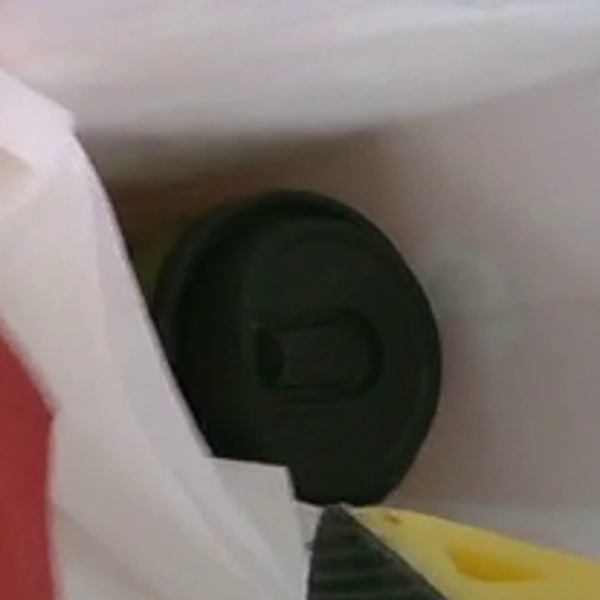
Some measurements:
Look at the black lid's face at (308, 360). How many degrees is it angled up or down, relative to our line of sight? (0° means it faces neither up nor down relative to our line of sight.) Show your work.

Normal (right, down, forward): [0.65, -0.08, -0.75]
Result: 3° up.

